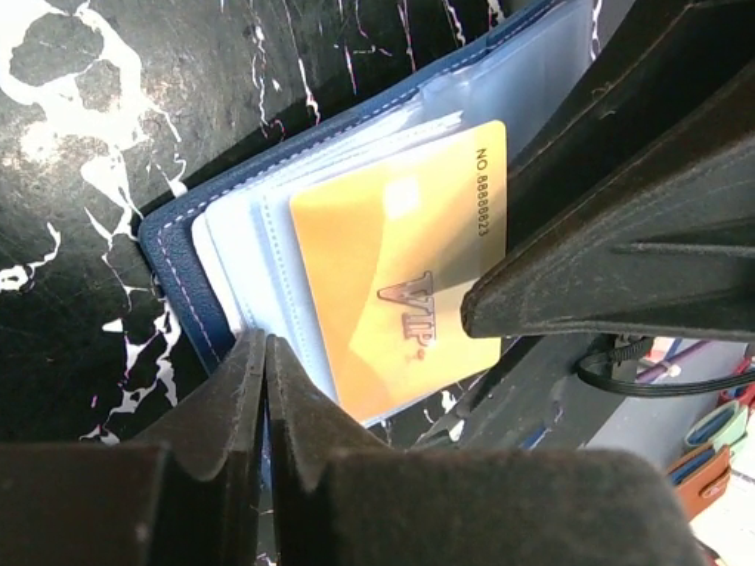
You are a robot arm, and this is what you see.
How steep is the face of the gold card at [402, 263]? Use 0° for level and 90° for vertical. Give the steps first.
Normal (right, down, forward): (0.42, 0.54, -0.74)
Up: (0.73, 0.33, -0.60)
Result: 23 degrees

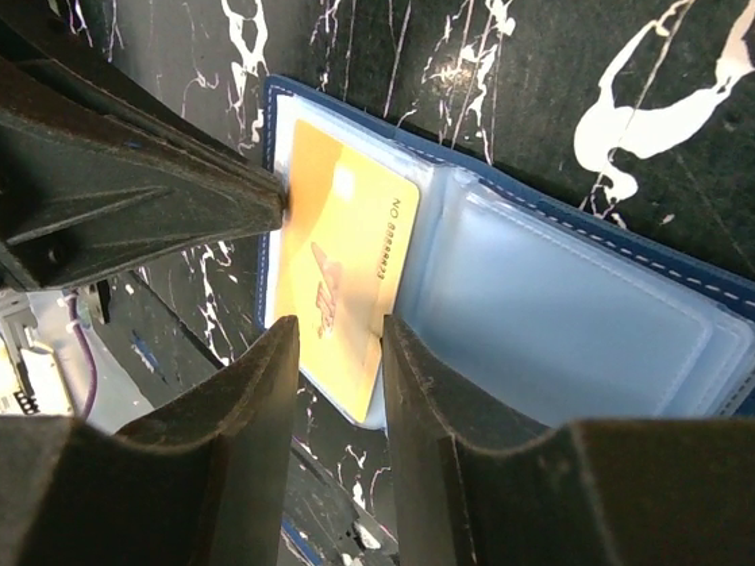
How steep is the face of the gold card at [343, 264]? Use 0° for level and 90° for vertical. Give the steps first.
Normal (right, down, forward): (-0.71, 0.27, -0.65)
Up: (-0.69, 0.36, -0.63)
Result: 5 degrees

